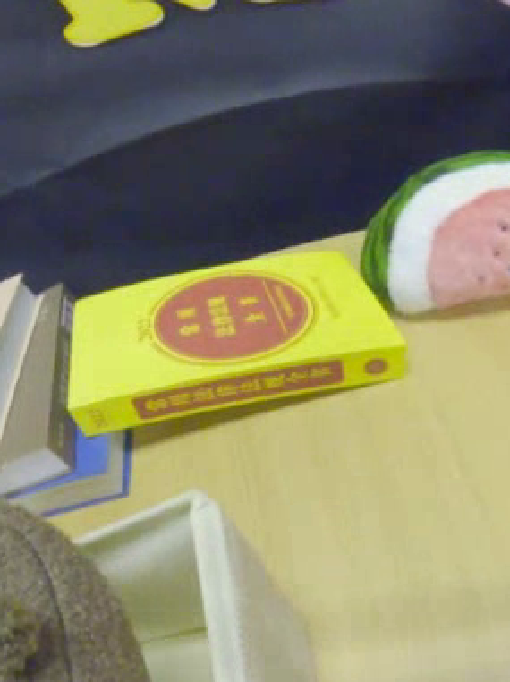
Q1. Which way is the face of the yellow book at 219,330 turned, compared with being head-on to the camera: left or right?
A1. Left.

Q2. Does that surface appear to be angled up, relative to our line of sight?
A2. Yes.

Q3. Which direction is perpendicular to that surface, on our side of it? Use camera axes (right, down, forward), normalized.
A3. x=-0.15, y=-0.76, z=-0.64

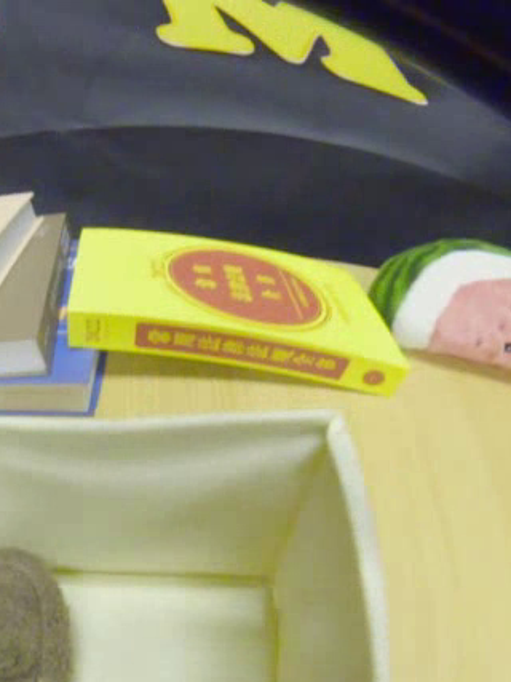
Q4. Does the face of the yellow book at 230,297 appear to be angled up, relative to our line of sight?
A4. Yes.

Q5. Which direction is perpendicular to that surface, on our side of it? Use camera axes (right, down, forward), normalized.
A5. x=0.27, y=-0.77, z=-0.58

